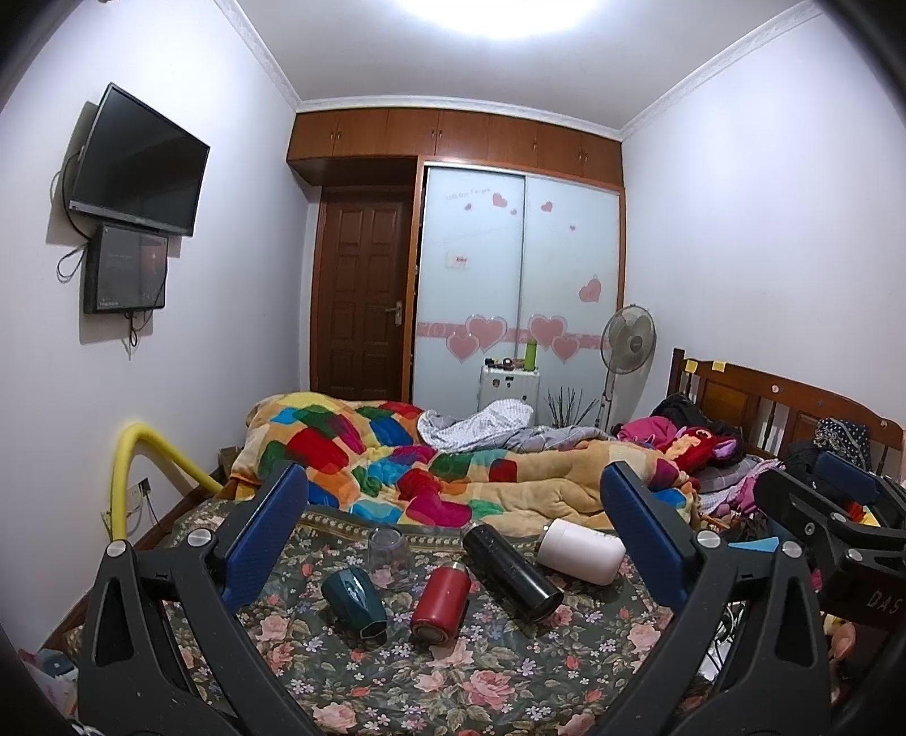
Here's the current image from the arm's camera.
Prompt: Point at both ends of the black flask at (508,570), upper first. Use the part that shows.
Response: (466,525) and (551,613)

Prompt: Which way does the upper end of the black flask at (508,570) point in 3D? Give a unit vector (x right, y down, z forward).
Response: (-0.45, -0.21, 0.87)

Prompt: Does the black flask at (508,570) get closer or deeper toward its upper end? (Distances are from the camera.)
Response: deeper

